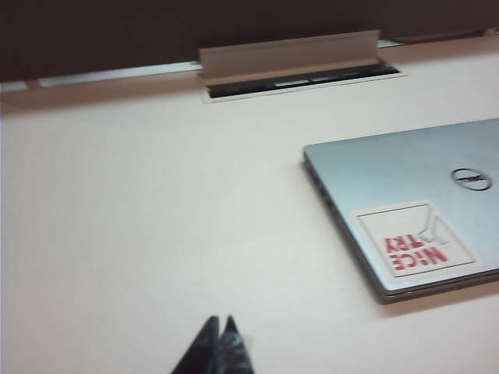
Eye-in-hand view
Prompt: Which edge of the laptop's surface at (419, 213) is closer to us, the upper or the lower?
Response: The lower edge.

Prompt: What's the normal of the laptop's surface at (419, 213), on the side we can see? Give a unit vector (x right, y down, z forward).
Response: [-0.03, -0.77, -0.64]

